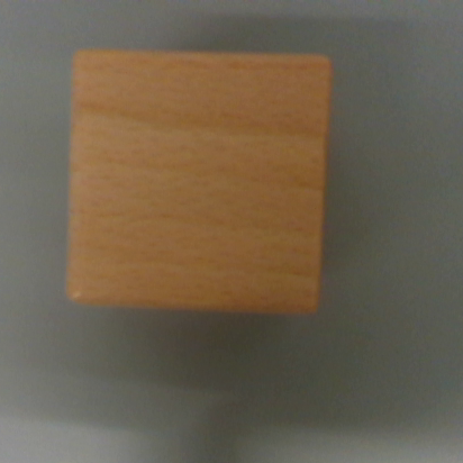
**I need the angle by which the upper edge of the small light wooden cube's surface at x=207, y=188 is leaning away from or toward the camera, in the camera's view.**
5° away.

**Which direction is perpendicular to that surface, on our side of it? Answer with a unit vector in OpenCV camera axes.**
[0.01, -0.03, -1.00]

